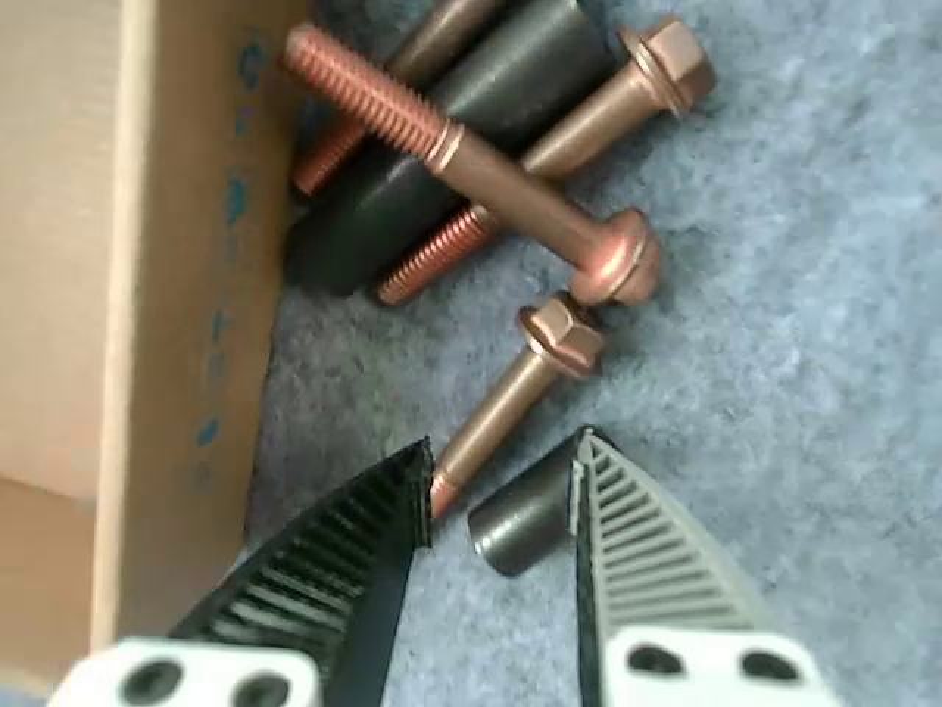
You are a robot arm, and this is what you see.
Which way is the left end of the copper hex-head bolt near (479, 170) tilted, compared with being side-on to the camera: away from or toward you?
toward
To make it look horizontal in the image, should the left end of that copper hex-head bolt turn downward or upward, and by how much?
turn it 35° down
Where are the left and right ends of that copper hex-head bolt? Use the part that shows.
(288, 37) and (653, 290)
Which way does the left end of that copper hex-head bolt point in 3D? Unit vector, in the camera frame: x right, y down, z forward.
x=-0.82, y=-0.47, z=-0.33
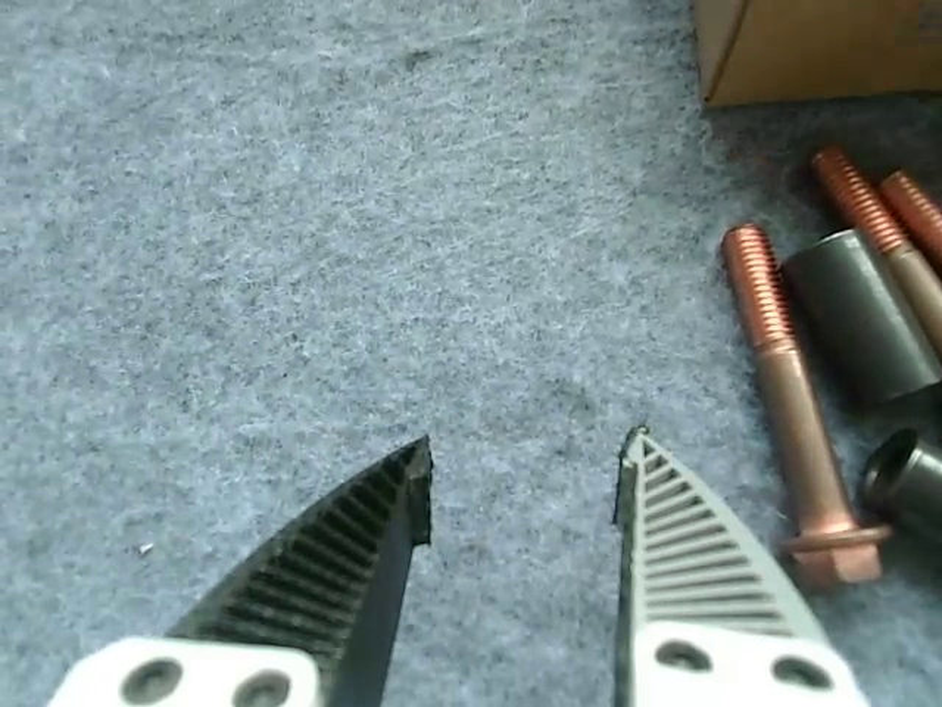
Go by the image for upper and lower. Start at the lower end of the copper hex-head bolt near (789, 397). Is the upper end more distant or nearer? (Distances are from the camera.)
more distant
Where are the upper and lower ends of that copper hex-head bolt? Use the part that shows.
(739, 226) and (844, 584)
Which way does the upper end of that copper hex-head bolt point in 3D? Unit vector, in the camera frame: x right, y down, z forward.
x=-0.13, y=-0.94, z=0.32
